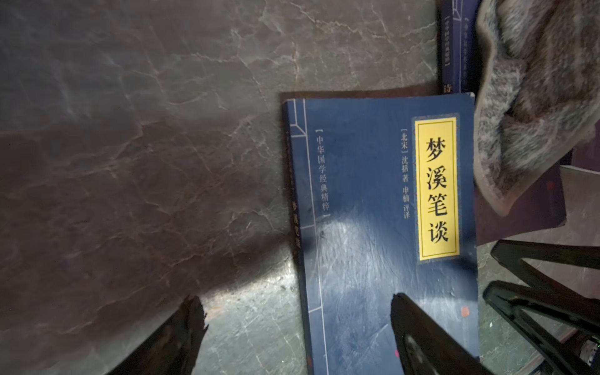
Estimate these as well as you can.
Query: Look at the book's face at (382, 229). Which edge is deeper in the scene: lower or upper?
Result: The lower edge
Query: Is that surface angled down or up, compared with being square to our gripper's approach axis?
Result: Up
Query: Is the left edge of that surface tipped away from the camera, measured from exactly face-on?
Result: No
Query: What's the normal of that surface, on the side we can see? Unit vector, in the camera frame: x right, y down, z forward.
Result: (0.23, 0.12, -0.97)
